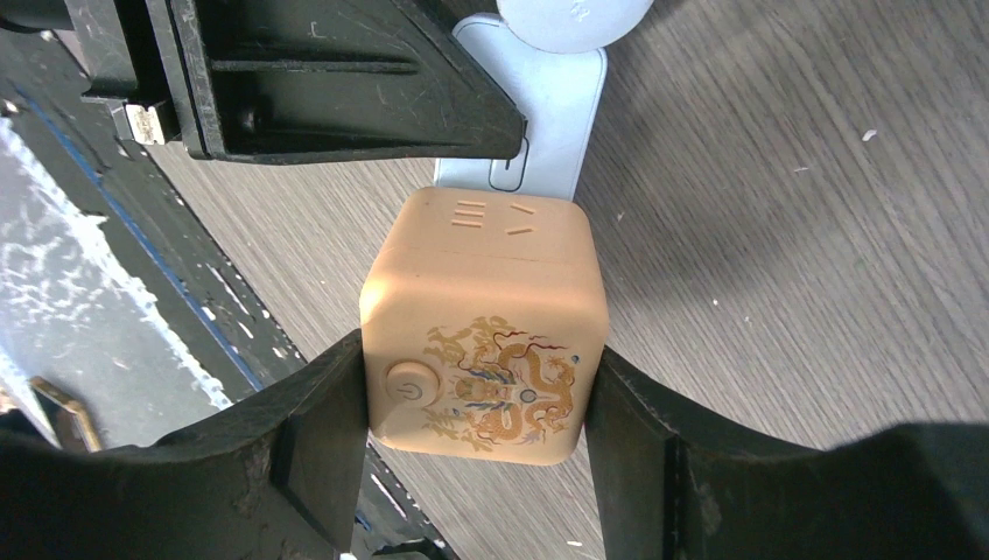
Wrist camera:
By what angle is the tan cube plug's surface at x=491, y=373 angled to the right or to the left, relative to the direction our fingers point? Left by 5 deg
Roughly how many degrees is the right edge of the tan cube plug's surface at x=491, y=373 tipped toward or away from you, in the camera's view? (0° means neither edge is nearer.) Toward by 5 deg
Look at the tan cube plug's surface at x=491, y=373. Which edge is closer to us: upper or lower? Upper
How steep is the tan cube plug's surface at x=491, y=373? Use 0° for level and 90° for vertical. 21 deg
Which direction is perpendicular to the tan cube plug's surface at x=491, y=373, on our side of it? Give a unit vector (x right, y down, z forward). [-0.06, 0.49, -0.87]
